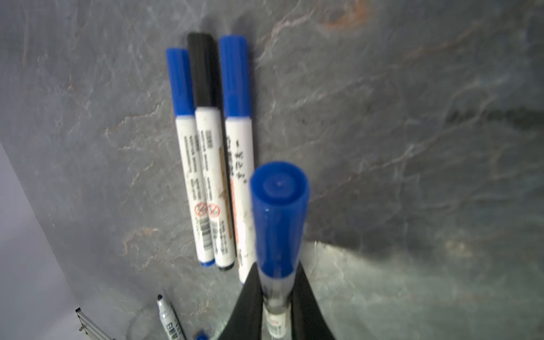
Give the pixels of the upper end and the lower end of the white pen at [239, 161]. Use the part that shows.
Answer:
[233, 35] and [246, 283]
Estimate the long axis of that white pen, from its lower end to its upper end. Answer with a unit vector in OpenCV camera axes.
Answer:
[-0.01, -0.95, -0.31]
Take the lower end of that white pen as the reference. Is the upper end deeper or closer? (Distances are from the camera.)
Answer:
closer
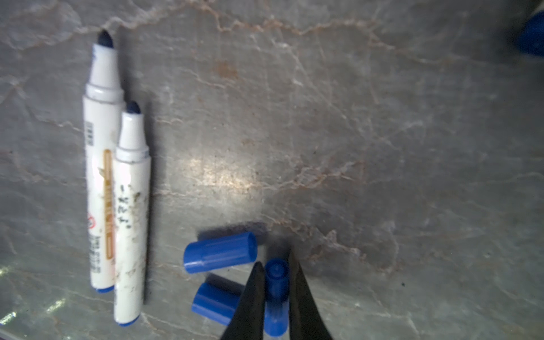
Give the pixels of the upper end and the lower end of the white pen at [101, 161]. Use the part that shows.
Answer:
[103, 29] and [100, 294]
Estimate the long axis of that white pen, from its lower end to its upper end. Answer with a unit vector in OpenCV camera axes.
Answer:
[0.27, -0.91, -0.33]
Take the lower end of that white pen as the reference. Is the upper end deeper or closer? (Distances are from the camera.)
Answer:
closer
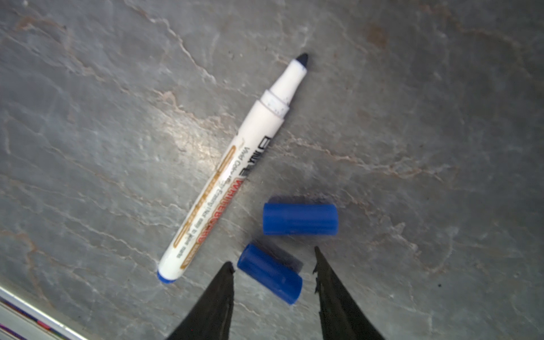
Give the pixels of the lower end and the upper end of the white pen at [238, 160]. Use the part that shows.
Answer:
[162, 281] and [305, 52]
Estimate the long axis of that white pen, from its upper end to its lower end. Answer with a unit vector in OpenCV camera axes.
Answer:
[-0.57, 0.77, 0.30]
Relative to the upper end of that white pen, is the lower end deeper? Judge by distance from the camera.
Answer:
yep
